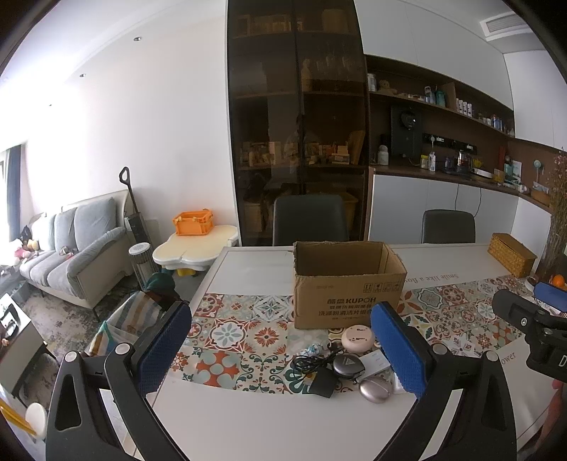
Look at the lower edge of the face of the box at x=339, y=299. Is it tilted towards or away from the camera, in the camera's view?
away
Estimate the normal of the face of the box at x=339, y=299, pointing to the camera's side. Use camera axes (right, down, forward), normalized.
x=-0.07, y=0.40, z=-0.91
